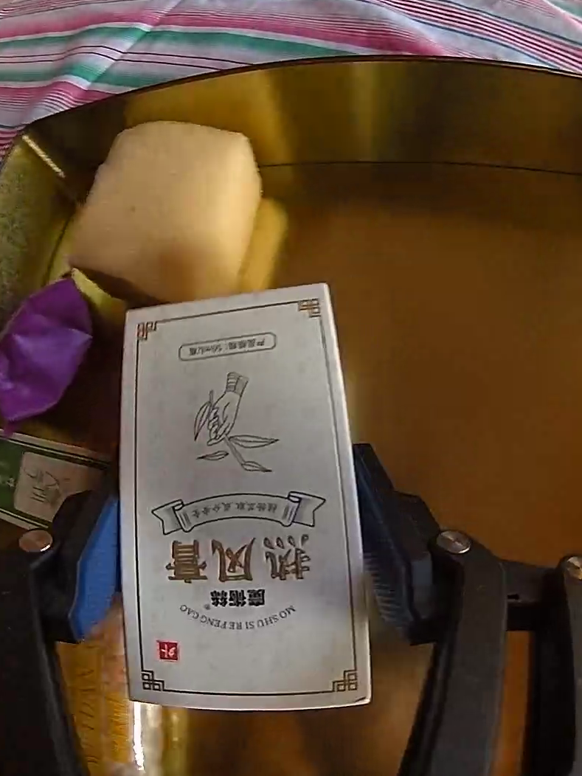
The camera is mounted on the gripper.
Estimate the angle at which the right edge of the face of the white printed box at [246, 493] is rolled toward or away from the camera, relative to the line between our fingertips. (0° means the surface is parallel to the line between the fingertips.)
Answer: toward by 10°
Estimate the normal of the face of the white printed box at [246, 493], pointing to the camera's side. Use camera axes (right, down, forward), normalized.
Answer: [-0.07, -0.27, -0.96]
